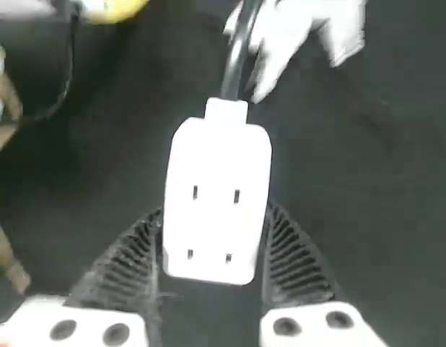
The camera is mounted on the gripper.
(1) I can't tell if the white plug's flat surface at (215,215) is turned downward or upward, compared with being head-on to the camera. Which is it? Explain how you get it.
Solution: Normal (right, down, forward): x=-0.05, y=0.11, z=-0.99
Result: downward
